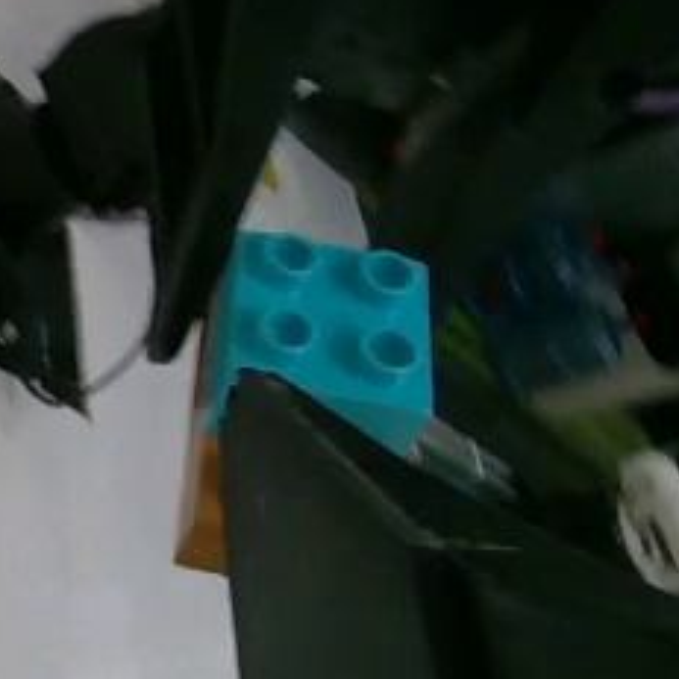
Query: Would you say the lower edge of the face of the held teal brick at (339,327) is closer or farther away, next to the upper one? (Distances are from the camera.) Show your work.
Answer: Normal (right, down, forward): (0.28, -0.49, -0.82)
Result: closer
